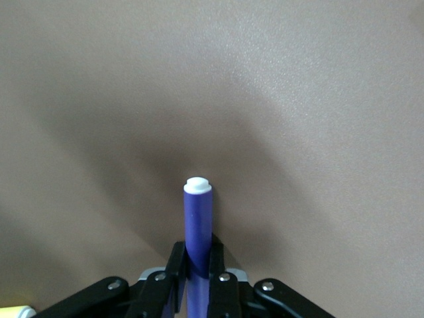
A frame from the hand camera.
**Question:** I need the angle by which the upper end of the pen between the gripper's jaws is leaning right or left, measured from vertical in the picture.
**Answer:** 1° right

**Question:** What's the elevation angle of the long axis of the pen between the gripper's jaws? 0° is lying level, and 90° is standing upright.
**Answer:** 1°

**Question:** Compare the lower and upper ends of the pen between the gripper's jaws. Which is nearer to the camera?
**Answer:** upper

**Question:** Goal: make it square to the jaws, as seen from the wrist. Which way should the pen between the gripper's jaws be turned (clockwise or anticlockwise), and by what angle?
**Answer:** turn it 3° anticlockwise

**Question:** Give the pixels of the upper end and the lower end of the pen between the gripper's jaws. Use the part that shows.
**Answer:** (198, 177) and (197, 317)

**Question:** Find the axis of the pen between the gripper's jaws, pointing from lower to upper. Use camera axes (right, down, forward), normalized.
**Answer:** x=0.02, y=-0.97, z=-0.23

